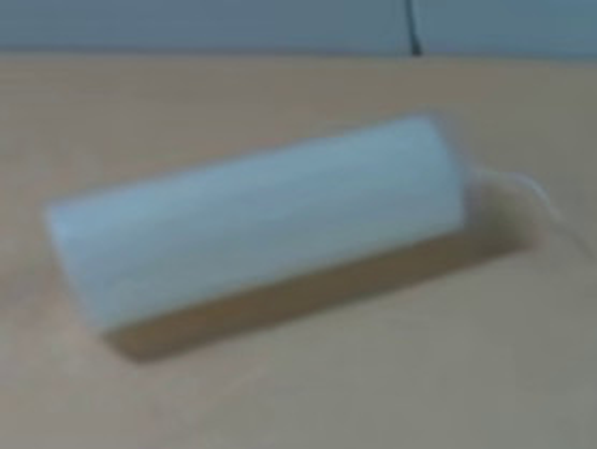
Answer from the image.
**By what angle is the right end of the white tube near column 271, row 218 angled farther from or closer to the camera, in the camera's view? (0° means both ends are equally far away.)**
farther by 6 degrees

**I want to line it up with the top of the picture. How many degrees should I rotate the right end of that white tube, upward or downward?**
turn it down by 16 degrees

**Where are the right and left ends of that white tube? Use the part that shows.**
column 461, row 164 and column 66, row 275

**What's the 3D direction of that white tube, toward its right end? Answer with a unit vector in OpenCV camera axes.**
[0.94, -0.31, 0.13]

